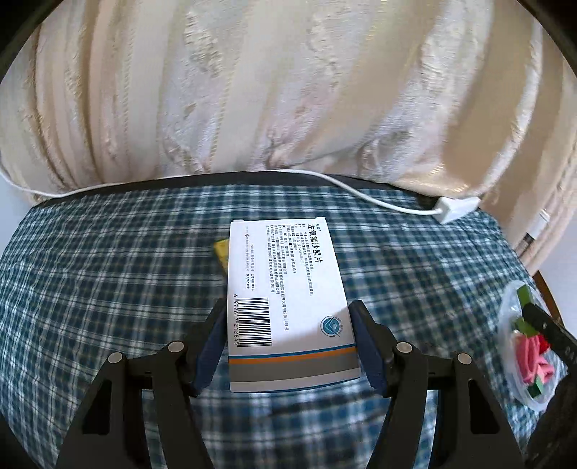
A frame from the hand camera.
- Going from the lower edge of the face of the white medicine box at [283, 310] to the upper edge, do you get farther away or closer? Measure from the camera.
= farther away
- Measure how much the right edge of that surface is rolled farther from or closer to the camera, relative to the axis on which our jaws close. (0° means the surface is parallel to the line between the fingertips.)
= farther by 2°
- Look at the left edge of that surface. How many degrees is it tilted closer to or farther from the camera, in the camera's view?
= closer by 2°
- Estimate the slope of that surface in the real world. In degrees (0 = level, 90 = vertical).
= 10°
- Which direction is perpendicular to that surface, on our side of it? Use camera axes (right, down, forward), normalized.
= x=0.05, y=-0.61, z=-0.79
